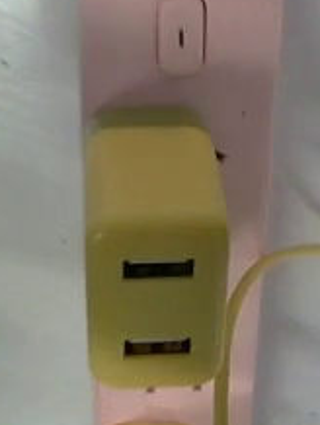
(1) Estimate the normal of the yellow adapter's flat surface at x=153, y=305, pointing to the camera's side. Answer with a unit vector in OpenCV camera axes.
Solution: x=0.01, y=0.51, z=-0.86
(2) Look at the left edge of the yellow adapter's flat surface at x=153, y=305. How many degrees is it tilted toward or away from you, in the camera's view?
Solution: 1° toward.
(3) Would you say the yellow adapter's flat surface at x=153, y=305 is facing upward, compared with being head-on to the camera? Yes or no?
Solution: No.
